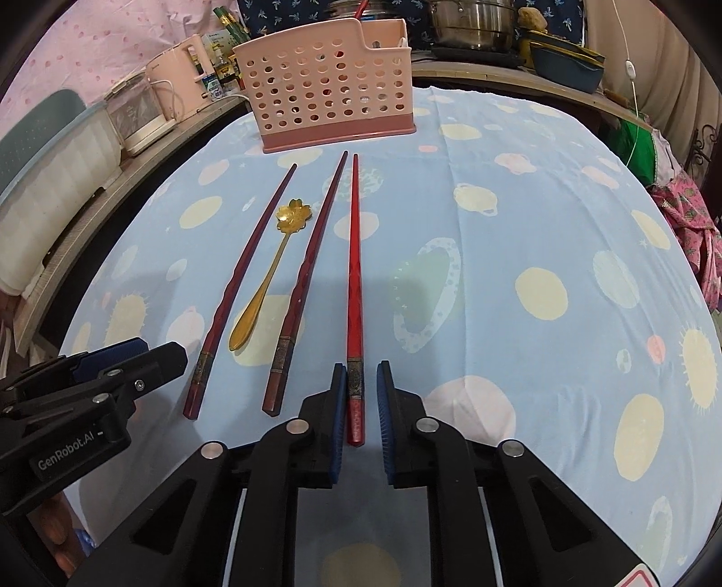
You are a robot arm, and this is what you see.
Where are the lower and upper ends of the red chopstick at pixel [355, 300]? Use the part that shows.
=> [356, 446] and [355, 154]
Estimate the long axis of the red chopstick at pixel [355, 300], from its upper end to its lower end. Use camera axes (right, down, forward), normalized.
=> (0.02, 0.81, -0.59)
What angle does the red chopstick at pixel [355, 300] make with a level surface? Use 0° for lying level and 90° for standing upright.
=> 0°
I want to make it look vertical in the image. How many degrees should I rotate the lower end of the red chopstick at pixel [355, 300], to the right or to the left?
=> 0°
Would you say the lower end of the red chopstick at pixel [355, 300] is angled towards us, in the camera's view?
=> yes
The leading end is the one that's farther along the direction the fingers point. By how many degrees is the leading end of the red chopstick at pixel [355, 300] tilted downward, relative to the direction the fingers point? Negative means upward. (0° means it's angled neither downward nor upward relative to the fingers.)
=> -41
